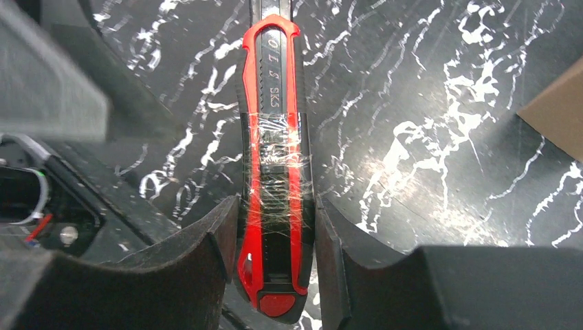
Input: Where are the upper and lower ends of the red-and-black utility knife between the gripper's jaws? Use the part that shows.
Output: (274, 0) and (276, 323)
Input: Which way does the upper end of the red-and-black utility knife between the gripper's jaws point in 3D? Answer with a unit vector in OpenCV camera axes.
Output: [-0.01, -1.00, 0.03]
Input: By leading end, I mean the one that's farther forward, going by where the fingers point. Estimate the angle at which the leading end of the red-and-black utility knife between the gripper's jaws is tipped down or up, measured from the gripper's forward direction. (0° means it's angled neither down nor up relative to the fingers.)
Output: up by 39°
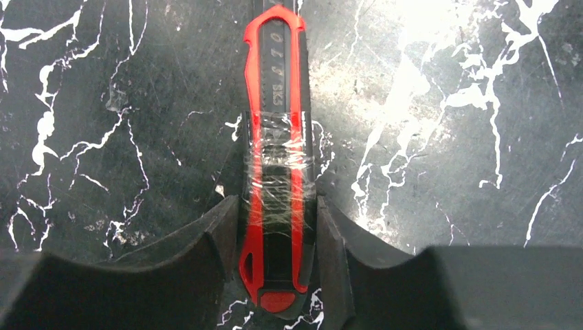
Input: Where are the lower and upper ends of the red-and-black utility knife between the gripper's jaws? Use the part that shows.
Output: (281, 319) and (274, 0)
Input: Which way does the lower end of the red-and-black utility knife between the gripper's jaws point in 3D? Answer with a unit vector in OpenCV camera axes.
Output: [0.02, 1.00, 0.09]
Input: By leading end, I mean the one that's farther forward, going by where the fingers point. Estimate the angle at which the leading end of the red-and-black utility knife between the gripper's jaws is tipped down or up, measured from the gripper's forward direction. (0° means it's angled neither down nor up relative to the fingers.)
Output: up by 46°
